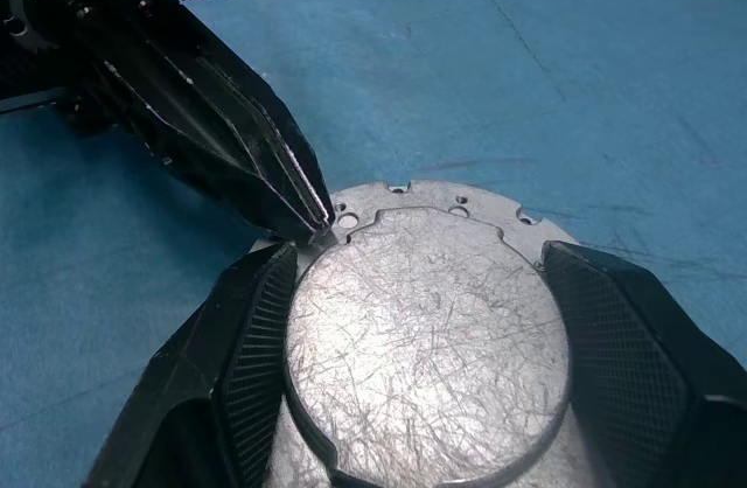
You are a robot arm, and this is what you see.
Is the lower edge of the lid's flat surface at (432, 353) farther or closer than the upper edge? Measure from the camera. closer
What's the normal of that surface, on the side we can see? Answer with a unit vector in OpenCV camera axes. [0.02, -0.58, -0.81]
